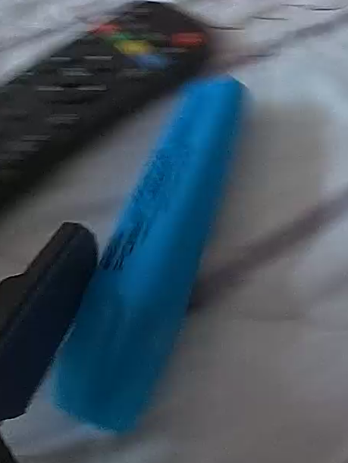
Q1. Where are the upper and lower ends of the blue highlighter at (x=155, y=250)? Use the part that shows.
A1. (x=228, y=76) and (x=90, y=423)

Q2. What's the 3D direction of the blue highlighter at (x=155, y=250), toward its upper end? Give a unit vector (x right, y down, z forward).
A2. (0.33, -0.83, 0.46)

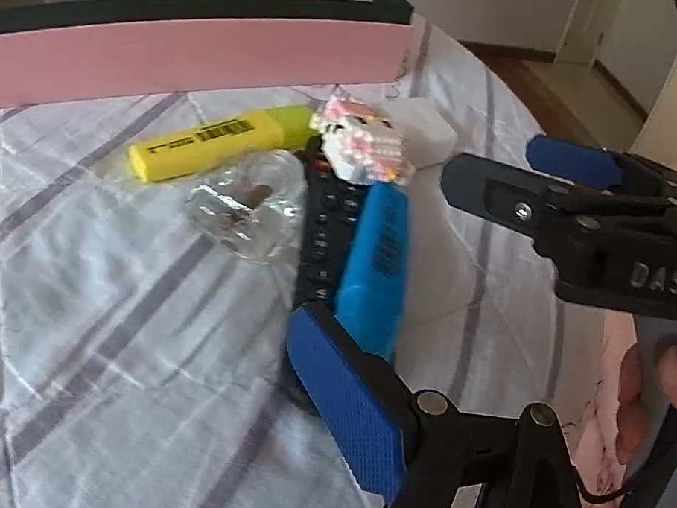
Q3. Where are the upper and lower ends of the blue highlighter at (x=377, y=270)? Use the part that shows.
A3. (x=388, y=183) and (x=359, y=356)

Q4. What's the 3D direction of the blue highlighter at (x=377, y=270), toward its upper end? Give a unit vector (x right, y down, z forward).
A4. (0.16, -0.64, 0.75)

